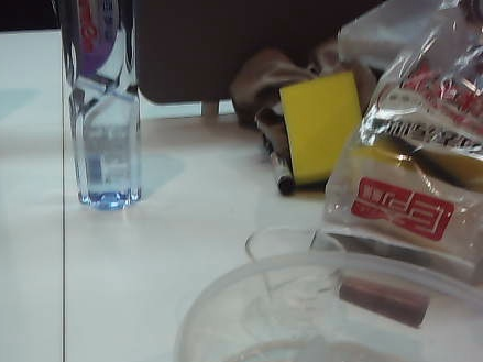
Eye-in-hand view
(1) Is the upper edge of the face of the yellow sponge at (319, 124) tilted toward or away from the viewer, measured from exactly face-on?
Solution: away
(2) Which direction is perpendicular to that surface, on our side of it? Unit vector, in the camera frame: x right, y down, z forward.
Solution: (-0.19, -0.37, -0.91)
